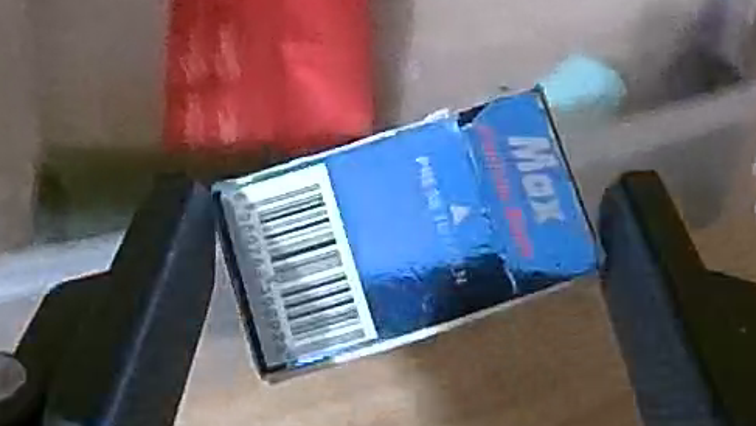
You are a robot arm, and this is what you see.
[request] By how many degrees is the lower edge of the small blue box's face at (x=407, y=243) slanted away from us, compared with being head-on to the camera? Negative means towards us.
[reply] -5
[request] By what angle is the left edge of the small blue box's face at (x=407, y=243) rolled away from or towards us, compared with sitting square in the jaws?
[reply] away from us by 6°
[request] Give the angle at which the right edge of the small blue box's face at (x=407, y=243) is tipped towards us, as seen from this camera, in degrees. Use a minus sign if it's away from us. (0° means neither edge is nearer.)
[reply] 5
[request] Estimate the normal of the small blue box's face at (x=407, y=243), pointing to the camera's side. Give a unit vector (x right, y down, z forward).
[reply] [-0.12, -0.13, -0.99]
